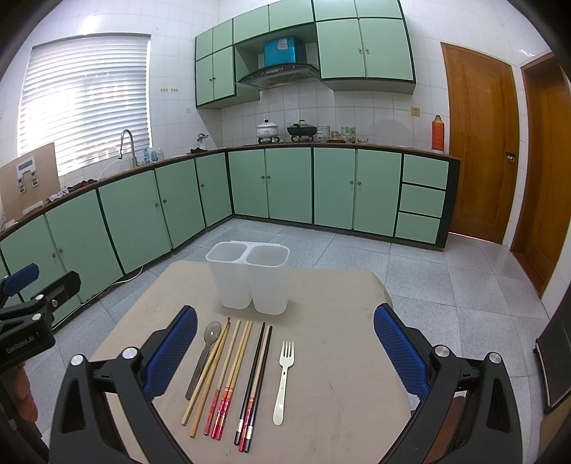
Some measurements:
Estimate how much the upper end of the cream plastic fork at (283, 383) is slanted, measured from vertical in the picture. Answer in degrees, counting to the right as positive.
8
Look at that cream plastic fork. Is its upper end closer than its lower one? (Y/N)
N
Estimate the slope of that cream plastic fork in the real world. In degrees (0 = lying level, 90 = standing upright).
0 deg
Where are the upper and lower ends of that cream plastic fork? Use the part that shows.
(289, 341) and (276, 425)
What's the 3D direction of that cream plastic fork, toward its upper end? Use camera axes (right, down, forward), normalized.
(0.12, -0.41, 0.91)
